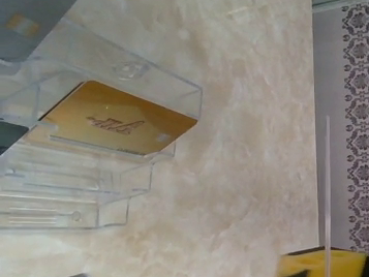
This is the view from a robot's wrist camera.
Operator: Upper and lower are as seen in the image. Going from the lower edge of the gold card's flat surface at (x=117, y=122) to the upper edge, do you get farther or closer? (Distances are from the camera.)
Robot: Closer
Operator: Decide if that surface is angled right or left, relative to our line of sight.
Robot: Right
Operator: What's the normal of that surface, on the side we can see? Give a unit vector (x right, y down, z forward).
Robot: x=0.33, y=0.81, z=-0.49
